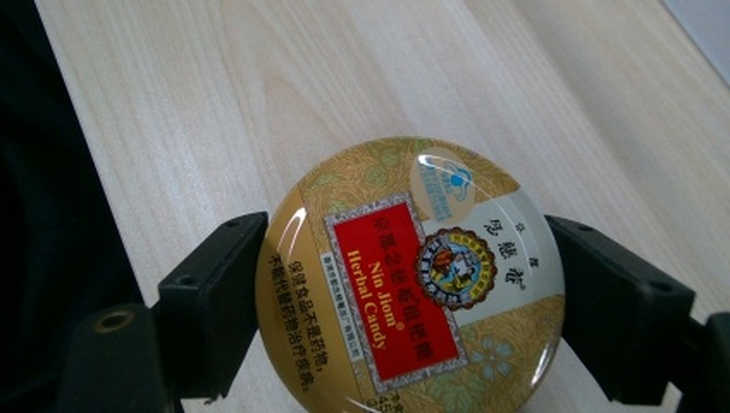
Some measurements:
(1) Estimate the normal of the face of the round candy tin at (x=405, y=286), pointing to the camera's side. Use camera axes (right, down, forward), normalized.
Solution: x=-0.04, y=-0.15, z=-0.99
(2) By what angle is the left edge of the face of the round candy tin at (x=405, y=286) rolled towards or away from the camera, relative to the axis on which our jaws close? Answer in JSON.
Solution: {"direction": "away", "degrees": 3}
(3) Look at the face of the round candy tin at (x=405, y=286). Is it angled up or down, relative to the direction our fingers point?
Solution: Up.
